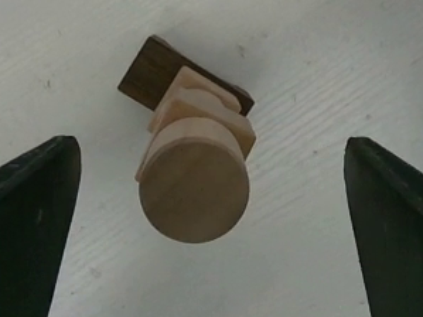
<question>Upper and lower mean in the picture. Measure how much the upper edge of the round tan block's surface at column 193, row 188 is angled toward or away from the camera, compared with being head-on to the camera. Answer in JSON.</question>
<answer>{"direction": "toward", "degrees": 19}</answer>
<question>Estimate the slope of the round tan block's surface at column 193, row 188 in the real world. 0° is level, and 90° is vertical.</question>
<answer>3 degrees</answer>
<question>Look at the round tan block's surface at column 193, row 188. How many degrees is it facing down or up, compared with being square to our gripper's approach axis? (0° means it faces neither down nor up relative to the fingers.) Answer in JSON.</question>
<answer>{"direction": "up", "degrees": 40}</answer>
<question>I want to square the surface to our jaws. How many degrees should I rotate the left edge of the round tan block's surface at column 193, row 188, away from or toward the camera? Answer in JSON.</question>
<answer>{"turn": "away", "degrees": 2}</answer>
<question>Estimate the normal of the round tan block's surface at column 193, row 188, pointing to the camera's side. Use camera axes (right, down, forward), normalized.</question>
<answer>[0.01, 0.27, -0.96]</answer>
